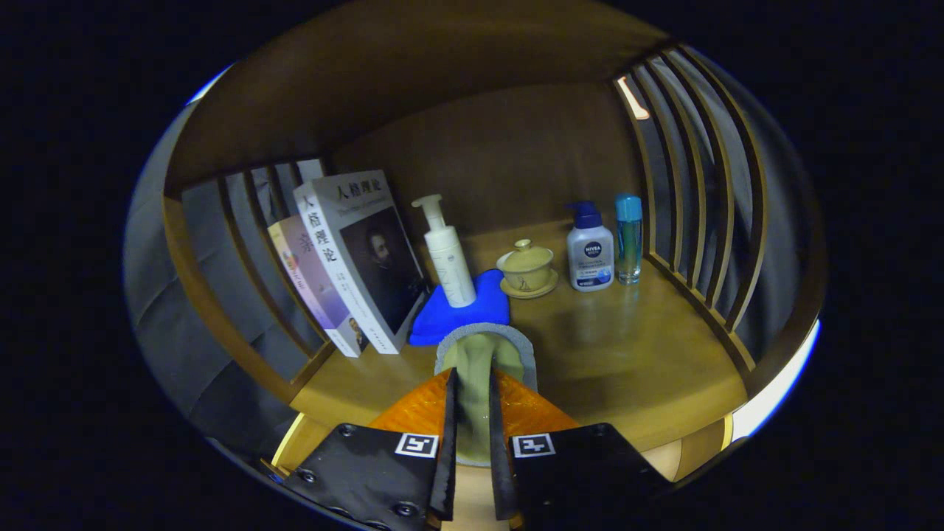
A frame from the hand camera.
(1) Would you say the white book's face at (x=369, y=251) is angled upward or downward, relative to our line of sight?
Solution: up
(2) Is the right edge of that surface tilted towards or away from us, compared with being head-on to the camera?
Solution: away
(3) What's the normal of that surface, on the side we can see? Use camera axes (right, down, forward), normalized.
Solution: [0.95, -0.20, -0.26]
